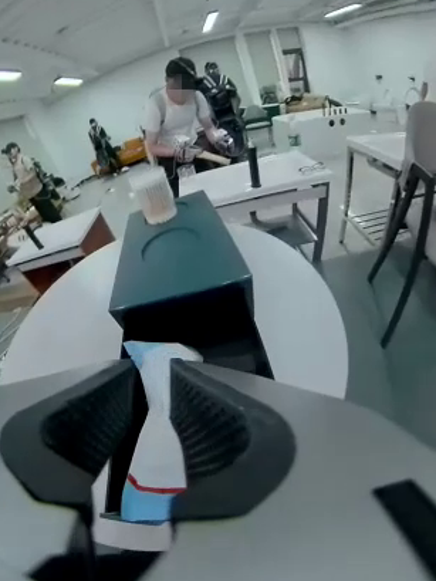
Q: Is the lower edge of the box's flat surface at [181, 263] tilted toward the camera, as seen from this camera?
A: yes
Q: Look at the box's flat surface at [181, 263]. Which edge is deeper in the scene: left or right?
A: the left edge
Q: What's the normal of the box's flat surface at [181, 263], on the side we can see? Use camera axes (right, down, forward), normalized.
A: x=-0.13, y=-0.65, z=-0.75
